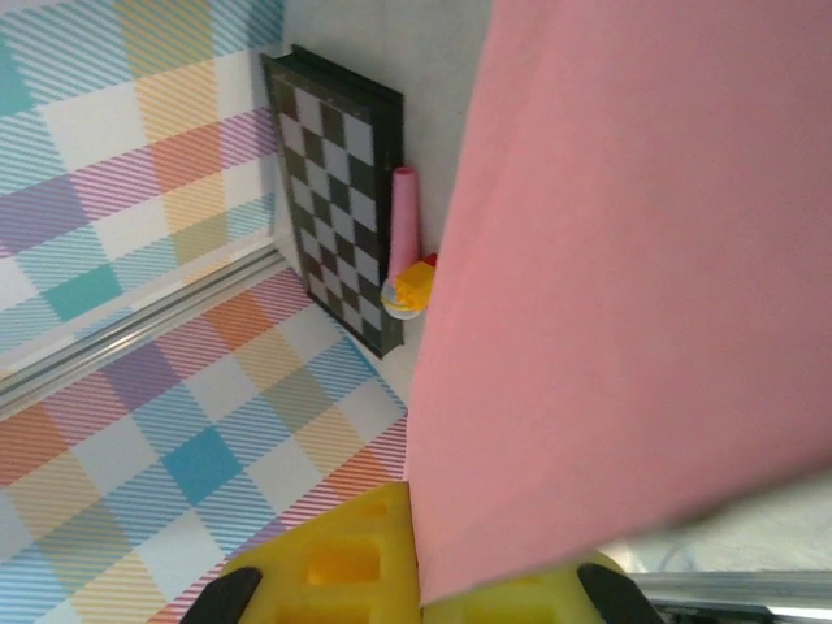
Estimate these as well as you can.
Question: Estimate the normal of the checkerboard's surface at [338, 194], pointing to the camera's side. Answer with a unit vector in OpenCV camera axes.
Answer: (-0.72, 0.49, -0.49)

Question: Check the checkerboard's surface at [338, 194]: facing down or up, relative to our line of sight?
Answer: Down

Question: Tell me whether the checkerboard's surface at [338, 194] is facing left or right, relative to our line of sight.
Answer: Left

